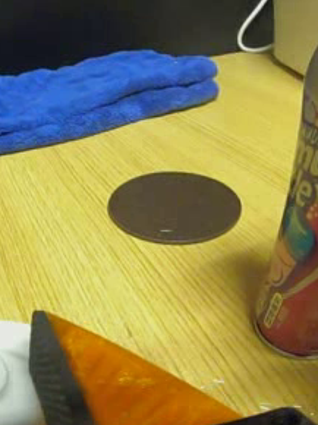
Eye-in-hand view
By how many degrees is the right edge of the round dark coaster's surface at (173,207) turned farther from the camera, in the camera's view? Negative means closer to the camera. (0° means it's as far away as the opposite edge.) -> 1
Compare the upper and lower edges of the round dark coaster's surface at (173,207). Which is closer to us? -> Lower.
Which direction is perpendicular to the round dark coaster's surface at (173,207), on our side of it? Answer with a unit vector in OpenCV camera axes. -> (0.00, -0.83, -0.56)
